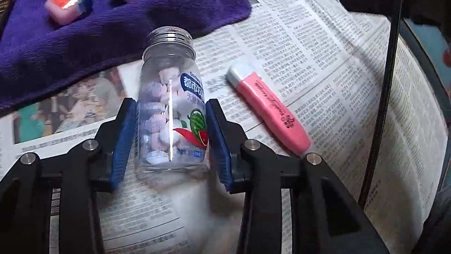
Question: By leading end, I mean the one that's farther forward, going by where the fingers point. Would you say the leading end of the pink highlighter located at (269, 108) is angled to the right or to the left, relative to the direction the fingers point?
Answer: To the left.

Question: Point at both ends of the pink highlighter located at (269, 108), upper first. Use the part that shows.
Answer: (230, 65) and (306, 151)

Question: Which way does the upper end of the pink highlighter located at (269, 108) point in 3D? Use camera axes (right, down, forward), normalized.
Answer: [-0.63, -0.77, 0.07]

